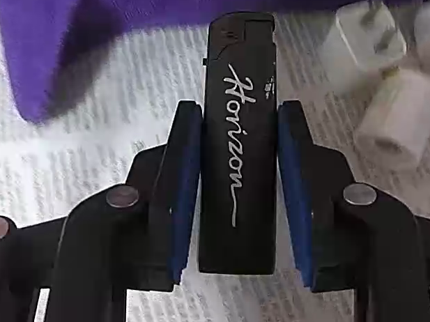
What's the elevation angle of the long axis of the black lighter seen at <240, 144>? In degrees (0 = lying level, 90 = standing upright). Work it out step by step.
Ends: upper <241, 12>; lower <238, 275>
Axis, lower to upper (right, down, forward): (0.03, -0.99, 0.13)
Up: (0.07, -0.23, -0.97)
Result: 6 degrees
